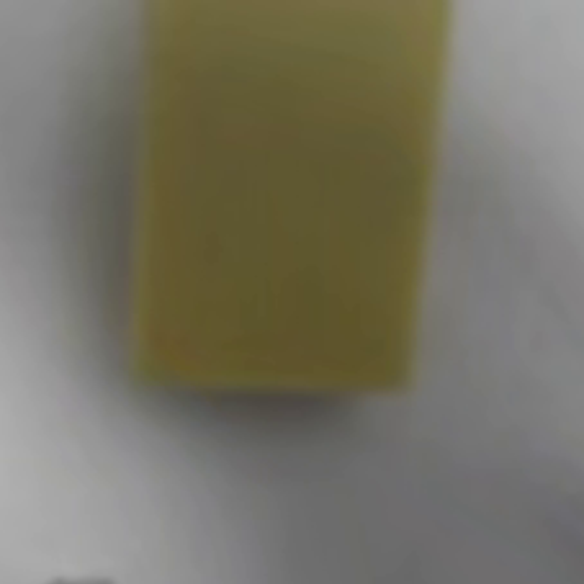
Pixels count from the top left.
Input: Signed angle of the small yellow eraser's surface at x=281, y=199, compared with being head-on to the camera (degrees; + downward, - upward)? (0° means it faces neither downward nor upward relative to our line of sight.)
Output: 5
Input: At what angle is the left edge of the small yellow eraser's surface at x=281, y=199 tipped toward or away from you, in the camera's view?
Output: toward by 7°
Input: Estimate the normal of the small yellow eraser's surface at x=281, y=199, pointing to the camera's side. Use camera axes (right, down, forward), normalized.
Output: [0.13, 0.15, -0.98]
